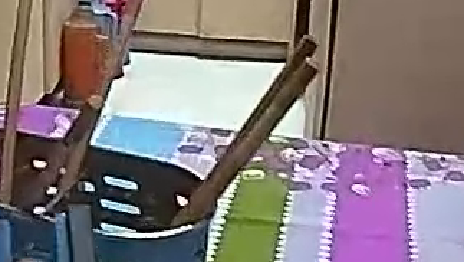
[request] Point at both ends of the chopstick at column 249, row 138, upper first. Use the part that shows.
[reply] column 316, row 45 and column 179, row 231
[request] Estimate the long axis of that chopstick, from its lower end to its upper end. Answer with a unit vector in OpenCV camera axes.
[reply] x=0.56, y=-0.76, z=-0.33
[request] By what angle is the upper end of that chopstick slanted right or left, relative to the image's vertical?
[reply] right by 36 degrees
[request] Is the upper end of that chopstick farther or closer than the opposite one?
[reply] closer
